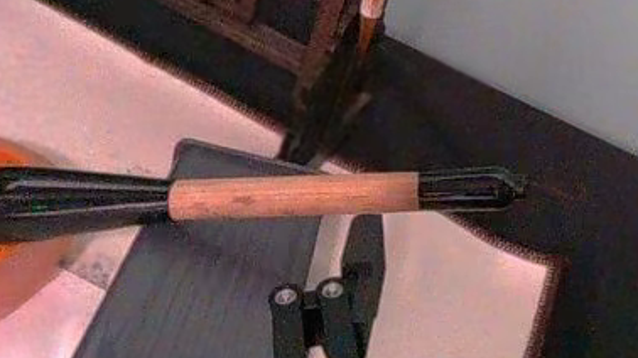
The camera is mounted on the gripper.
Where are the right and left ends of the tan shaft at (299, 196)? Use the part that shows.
(418, 191) and (168, 202)
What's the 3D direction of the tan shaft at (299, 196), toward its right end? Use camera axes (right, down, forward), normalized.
x=0.95, y=-0.02, z=-0.30
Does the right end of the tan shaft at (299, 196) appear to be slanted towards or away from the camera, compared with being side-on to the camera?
towards the camera
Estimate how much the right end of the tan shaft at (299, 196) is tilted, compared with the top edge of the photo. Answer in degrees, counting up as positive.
3
